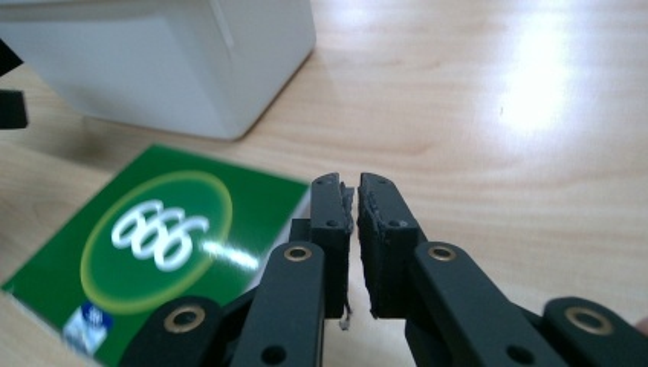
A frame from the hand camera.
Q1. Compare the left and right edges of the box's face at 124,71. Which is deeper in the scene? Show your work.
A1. Normal (right, down, forward): (-0.37, 0.79, -0.49)
Result: left

